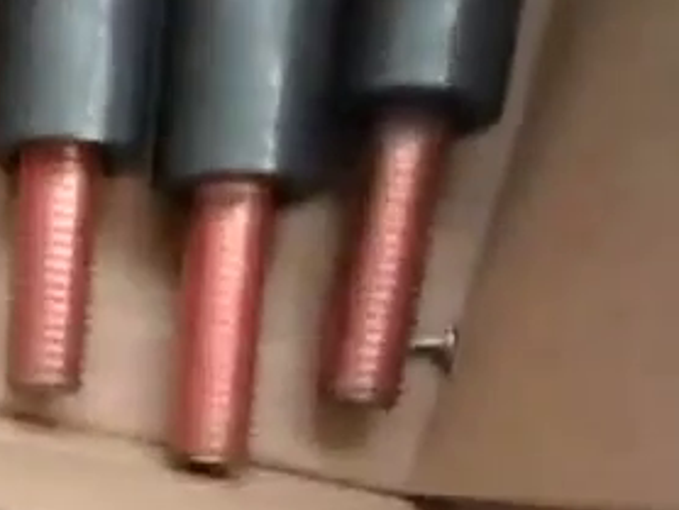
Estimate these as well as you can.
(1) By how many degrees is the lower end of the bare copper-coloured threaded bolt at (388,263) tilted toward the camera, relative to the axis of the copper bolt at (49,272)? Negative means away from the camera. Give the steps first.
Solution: Ends: lower (355,405); upper (422,113)
Axis, upper to lower (right, down, forward): x=-0.17, y=0.98, z=-0.09
Other ends: lower (43,397); upper (56,142)
Other axis, upper to lower: x=-0.03, y=0.99, z=-0.10
Result: -1
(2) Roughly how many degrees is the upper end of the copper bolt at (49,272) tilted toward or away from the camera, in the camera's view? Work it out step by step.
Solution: Ends: upper (56,142); lower (43,397)
Axis, lower to upper (right, down, forward): x=0.03, y=-0.99, z=0.10
Result: Away from the camera by 5°.
